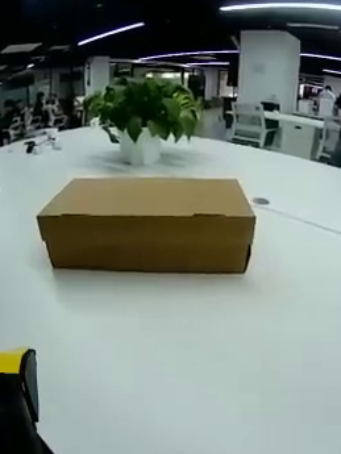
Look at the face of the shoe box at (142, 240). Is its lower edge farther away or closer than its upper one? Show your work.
Normal (right, down, forward): (-0.05, 0.48, -0.87)
Result: Farther away.
